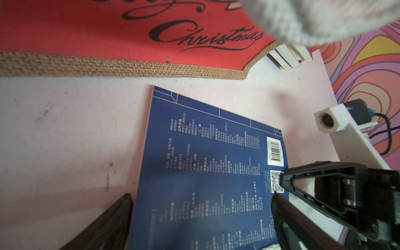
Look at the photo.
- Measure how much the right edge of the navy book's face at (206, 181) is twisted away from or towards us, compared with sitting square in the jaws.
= Away from us by 34°
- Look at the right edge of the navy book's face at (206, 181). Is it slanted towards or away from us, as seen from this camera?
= Away from us
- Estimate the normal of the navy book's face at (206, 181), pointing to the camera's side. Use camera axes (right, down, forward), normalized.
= [0.56, -0.24, -0.79]
